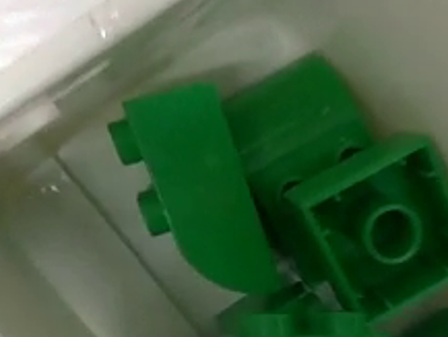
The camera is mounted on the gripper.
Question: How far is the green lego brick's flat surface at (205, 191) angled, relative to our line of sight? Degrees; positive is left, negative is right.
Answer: -3

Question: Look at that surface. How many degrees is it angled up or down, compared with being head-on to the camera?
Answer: 2 degrees down

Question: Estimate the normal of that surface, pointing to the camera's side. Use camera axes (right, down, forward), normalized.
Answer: [0.08, 0.02, -1.00]

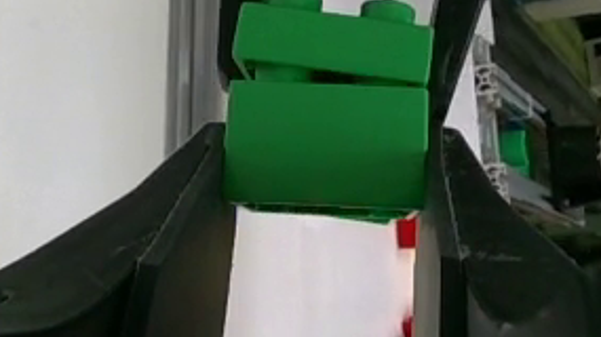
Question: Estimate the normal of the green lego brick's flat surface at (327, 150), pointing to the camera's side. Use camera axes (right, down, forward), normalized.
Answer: [-0.04, -0.05, -1.00]

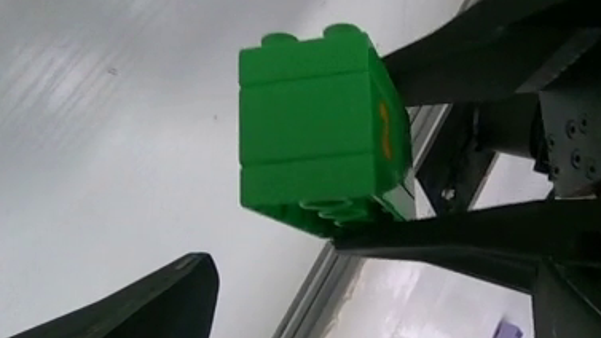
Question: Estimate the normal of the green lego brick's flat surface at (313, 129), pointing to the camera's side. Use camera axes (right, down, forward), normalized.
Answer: [-0.33, -0.21, -0.92]

